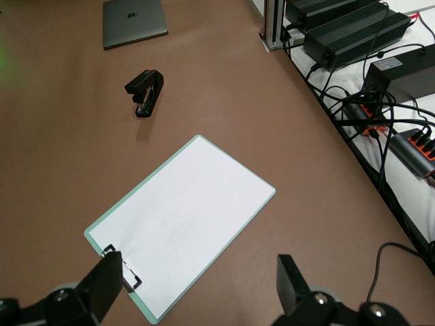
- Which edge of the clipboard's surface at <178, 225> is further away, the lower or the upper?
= upper
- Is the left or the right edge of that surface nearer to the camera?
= right
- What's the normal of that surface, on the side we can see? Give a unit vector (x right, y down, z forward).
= x=-0.11, y=-0.55, z=-0.83
